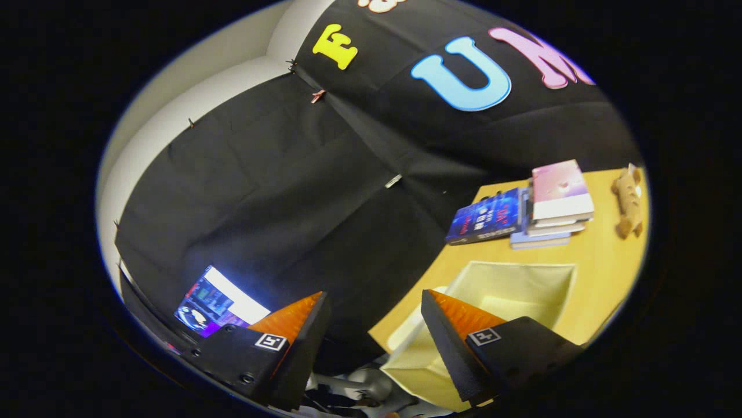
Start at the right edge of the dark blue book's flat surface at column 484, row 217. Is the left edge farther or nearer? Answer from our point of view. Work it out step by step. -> Normal (right, down, forward): (-0.74, -0.66, -0.13)
Result: Farther
